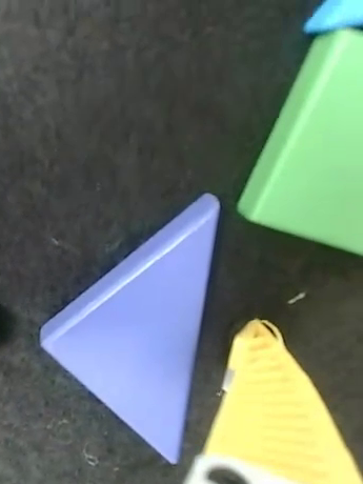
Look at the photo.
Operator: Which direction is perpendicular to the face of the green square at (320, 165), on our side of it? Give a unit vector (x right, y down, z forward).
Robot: (0.24, 0.36, -0.90)
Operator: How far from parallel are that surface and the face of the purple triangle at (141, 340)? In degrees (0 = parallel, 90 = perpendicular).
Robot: 2 degrees
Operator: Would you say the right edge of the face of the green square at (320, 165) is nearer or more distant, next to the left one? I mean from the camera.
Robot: More distant
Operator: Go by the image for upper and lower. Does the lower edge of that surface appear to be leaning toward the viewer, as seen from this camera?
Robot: No
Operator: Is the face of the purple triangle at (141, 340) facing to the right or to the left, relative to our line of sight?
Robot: To the right
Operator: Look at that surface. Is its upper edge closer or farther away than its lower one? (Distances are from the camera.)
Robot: Closer
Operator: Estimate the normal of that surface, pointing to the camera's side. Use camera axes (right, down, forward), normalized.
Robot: (0.27, 0.36, -0.89)
